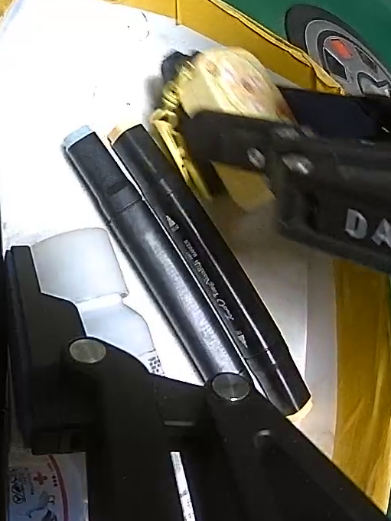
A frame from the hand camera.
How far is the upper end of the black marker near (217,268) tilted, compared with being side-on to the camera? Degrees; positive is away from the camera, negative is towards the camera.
-2
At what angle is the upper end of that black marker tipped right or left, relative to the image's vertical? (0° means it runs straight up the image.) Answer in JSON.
{"direction": "left", "degrees": 32}
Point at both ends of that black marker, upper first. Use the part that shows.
(123,129) and (299,411)
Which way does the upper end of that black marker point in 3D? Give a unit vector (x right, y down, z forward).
[-0.55, -0.83, 0.00]
